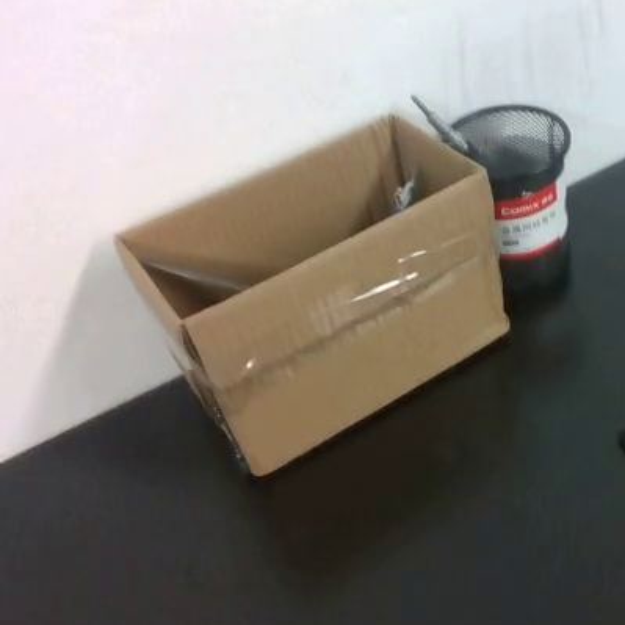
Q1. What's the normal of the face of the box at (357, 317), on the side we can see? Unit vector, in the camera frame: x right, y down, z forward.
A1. (0.40, 0.46, -0.79)

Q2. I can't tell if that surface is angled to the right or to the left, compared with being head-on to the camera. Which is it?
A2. Right

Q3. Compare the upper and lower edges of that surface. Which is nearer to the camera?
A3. Upper

